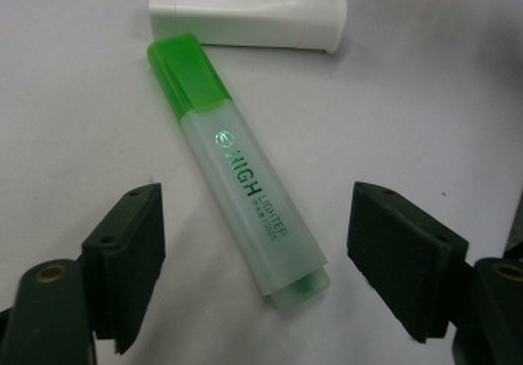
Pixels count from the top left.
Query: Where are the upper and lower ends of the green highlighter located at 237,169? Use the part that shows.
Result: 169,35 and 303,301
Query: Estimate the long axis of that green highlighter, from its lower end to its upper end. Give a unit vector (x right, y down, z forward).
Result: x=-0.44, y=-0.85, z=0.28
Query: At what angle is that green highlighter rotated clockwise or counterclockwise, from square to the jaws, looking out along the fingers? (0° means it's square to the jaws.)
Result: CCW by 30 deg
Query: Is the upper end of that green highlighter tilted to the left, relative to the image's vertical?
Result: Yes
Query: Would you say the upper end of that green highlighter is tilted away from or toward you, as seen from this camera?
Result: Away
